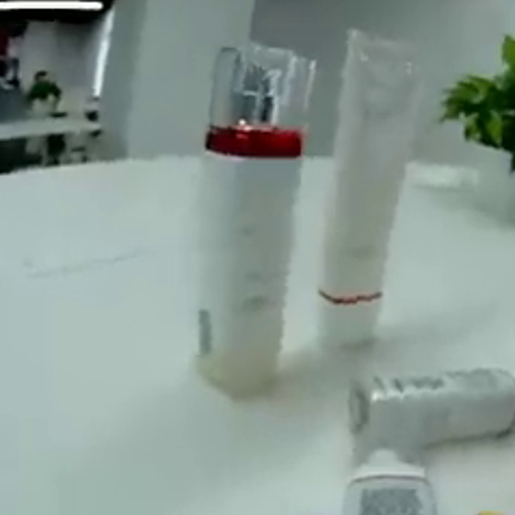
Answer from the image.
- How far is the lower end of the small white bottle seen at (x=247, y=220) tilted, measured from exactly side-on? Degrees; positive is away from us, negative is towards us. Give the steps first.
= Ends: lower (x=237, y=395); upper (x=271, y=47)
Axis, upper to lower (right, down, forward): x=-0.08, y=0.95, z=0.29
Result: 14
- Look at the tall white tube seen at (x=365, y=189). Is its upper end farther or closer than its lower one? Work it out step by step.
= Ends: upper (x=390, y=35); lower (x=344, y=346)
Axis, lower to upper (right, down, forward): x=0.05, y=-0.95, z=-0.30
Result: closer
